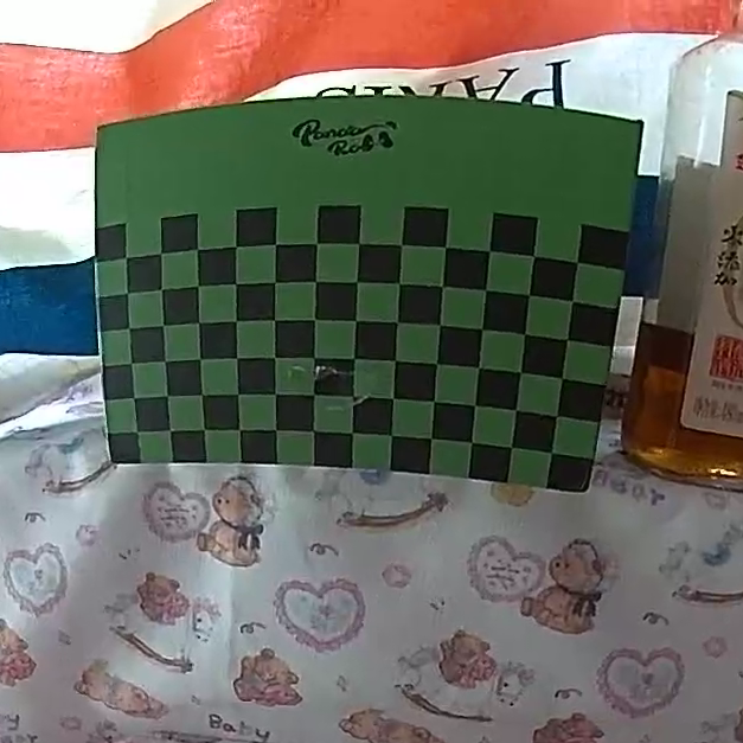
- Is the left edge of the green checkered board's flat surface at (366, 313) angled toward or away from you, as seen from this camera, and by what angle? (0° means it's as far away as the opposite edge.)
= 10 degrees away from me.
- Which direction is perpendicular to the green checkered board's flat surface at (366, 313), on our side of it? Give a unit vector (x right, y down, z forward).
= x=-0.17, y=0.19, z=-0.97
